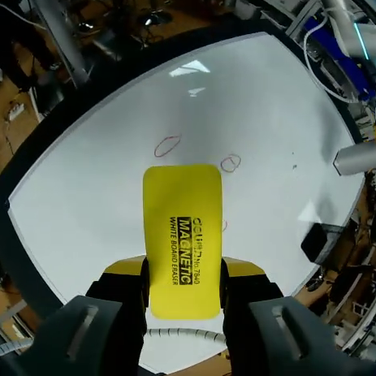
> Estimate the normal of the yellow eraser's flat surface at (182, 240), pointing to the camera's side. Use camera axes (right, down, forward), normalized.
[0.00, -0.10, -0.99]
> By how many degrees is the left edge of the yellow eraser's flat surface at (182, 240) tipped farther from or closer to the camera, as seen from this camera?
2° farther from the camera
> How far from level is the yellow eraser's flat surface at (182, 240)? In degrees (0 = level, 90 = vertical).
7°
